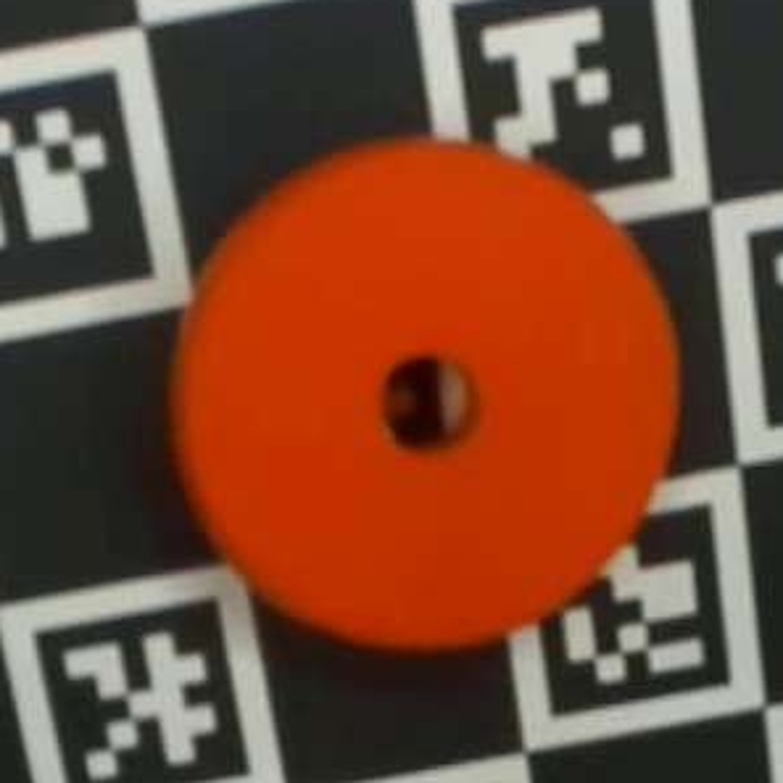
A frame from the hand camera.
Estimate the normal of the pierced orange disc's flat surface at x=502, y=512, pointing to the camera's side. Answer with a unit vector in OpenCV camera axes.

[0.10, 0.06, -0.99]

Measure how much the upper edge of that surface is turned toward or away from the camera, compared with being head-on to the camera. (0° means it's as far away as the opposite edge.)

7° toward

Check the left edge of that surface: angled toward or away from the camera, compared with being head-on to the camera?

toward

